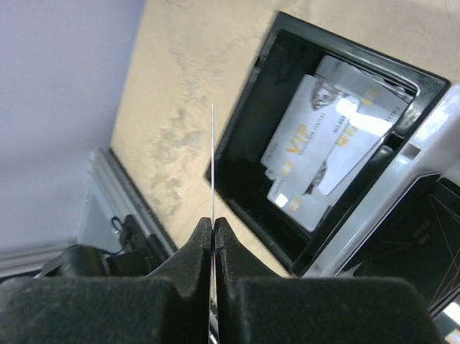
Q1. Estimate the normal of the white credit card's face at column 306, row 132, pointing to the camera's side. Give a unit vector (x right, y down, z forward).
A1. x=-0.69, y=0.01, z=-0.72

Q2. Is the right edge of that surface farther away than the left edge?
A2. No.

